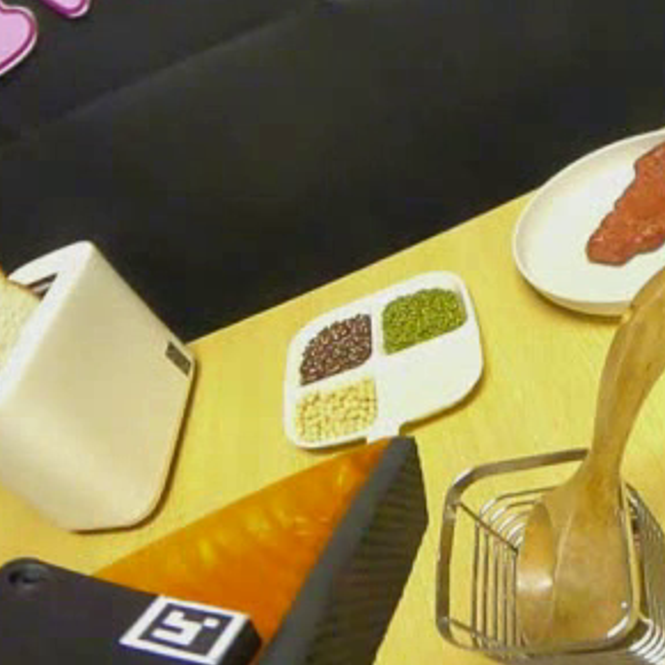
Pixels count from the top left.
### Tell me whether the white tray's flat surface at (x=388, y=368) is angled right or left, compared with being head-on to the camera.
left

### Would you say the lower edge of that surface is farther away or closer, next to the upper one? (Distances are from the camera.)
closer

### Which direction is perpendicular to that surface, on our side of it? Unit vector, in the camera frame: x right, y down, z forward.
(-0.51, -0.66, -0.54)

